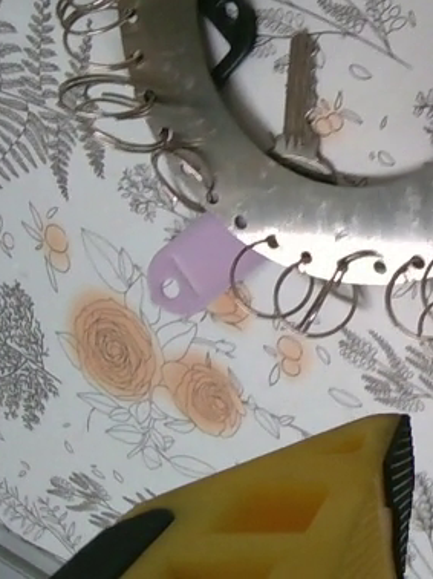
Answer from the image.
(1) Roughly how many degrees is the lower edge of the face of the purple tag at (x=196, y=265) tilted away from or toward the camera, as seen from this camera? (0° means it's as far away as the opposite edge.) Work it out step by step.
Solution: Normal (right, down, forward): x=-0.51, y=0.15, z=-0.85
Result: 8° away
